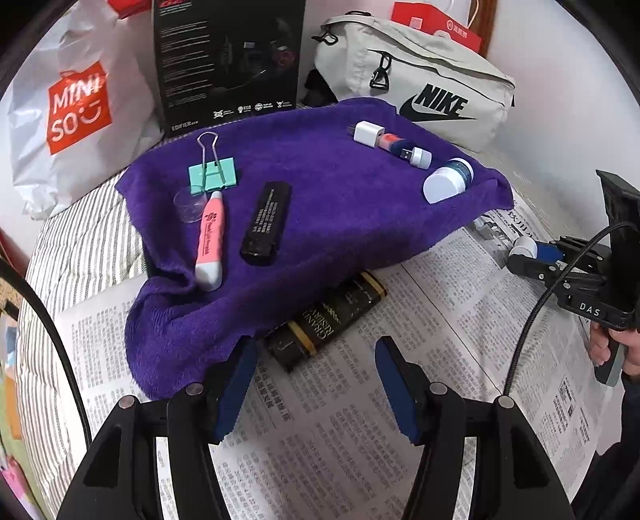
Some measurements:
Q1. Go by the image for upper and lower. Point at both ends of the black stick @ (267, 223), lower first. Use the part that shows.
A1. (254, 265) and (281, 181)

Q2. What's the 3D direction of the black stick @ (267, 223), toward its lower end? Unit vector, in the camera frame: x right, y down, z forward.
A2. (-0.08, 0.79, -0.61)

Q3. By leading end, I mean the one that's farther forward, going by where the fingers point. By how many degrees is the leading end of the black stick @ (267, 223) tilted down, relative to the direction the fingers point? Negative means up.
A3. -41

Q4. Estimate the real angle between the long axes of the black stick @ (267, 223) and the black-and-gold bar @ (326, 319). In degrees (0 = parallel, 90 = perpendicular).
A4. 45°

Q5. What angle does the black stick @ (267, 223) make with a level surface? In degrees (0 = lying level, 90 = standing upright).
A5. 3°

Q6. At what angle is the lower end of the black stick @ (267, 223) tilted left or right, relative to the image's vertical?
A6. 17° left

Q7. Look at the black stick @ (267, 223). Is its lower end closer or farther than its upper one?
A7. closer

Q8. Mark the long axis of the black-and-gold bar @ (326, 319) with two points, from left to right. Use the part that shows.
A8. (274, 358) and (378, 279)

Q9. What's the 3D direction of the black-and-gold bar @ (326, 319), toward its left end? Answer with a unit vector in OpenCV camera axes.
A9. (-0.75, 0.48, -0.45)

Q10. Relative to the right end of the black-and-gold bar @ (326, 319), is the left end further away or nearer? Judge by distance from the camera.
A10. nearer

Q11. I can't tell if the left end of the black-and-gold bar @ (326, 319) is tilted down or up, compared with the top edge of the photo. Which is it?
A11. down

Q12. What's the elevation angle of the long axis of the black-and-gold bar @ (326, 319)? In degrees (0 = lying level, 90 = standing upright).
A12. 1°

